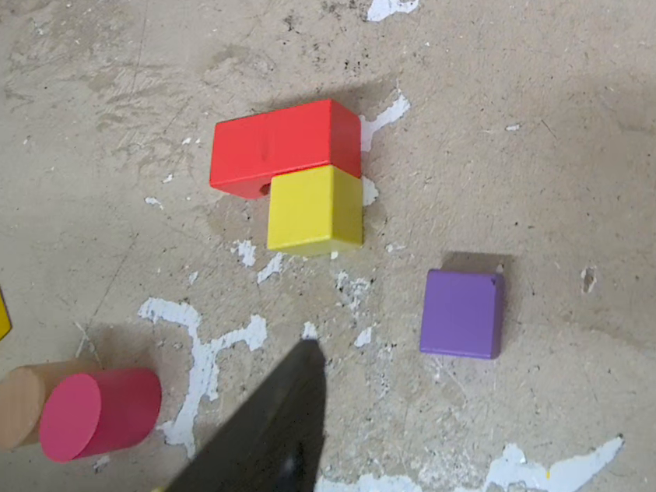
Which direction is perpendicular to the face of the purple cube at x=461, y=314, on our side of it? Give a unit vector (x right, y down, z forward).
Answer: x=-0.50, y=-0.12, z=-0.86
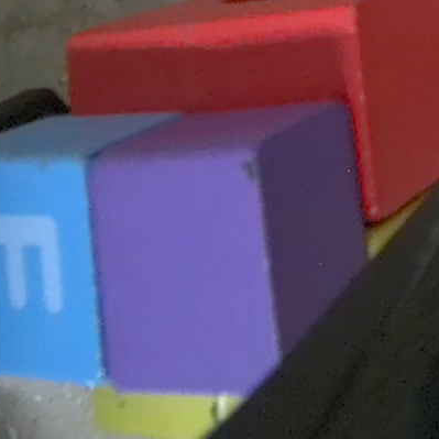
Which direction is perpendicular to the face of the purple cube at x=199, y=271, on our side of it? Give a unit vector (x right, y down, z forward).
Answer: x=-0.72, y=0.36, z=-0.59
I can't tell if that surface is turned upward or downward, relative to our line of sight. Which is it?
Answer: Downward.
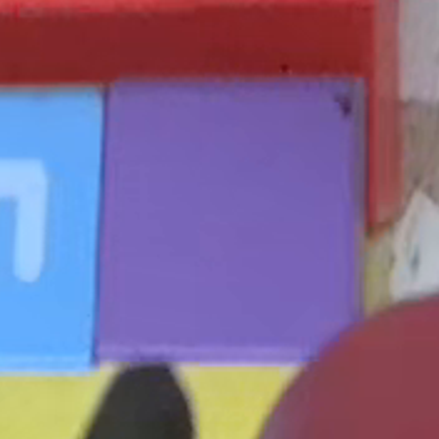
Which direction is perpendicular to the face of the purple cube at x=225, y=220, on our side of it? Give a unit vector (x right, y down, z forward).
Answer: x=-0.19, y=0.09, z=-0.98
